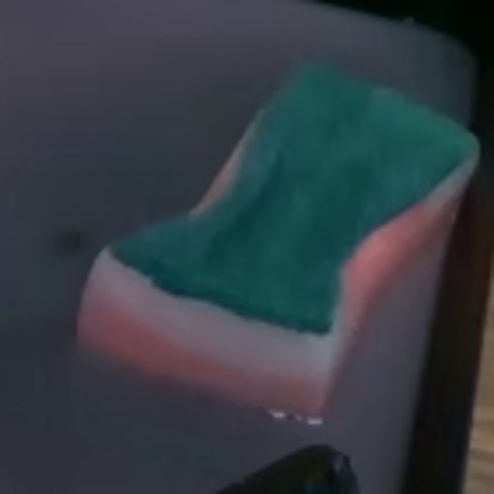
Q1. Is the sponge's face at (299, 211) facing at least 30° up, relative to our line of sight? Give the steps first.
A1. Normal (right, down, forward): x=0.06, y=-0.70, z=-0.72
Result: Yes.

